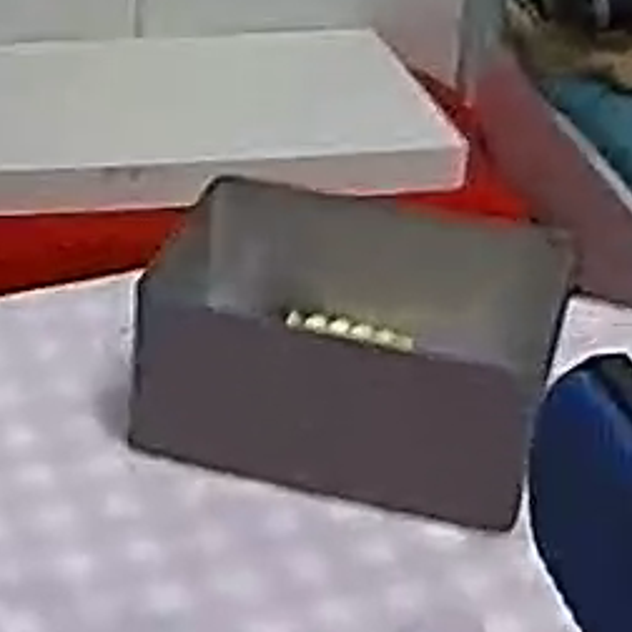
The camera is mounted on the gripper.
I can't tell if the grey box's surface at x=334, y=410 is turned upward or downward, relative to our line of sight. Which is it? Downward.
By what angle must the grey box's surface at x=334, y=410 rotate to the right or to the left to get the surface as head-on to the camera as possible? Turn it 17° to the right.
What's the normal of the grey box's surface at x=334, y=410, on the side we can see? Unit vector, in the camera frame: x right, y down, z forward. x=-0.25, y=0.50, z=-0.83
